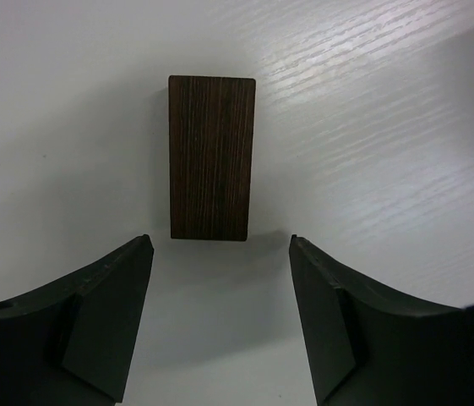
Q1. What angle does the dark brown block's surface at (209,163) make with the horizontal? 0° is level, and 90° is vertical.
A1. 1 degree

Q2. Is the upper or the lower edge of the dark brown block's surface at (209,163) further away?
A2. Lower

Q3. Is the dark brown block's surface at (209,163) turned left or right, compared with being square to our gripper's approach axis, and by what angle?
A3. 0 degrees

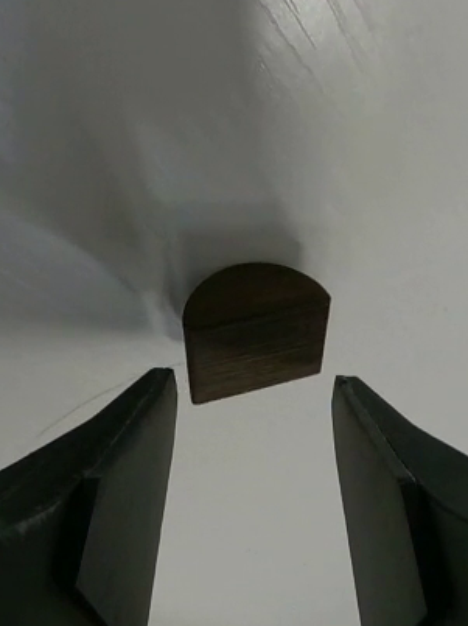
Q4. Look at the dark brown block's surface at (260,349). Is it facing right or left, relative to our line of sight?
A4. Right

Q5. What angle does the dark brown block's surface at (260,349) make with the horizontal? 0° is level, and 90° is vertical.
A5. 8 degrees

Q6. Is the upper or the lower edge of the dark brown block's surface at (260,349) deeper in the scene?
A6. Lower

